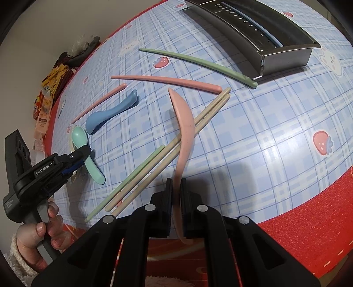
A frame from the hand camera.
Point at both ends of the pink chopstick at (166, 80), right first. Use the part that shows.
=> (222, 91) and (111, 77)
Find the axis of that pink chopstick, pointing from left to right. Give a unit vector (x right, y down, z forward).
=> (0.80, 0.37, -0.47)
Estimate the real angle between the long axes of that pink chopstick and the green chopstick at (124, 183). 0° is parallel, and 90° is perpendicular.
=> 64°
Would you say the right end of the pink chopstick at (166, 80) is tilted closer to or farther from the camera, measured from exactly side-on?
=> Closer to the camera
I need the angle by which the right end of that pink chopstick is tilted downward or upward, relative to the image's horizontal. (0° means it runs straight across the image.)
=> Downward by 7°
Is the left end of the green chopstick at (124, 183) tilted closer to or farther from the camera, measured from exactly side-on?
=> Farther from the camera
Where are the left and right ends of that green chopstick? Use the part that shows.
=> (85, 222) and (164, 144)
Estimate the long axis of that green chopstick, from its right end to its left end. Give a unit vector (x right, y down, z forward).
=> (-0.72, 0.66, 0.22)
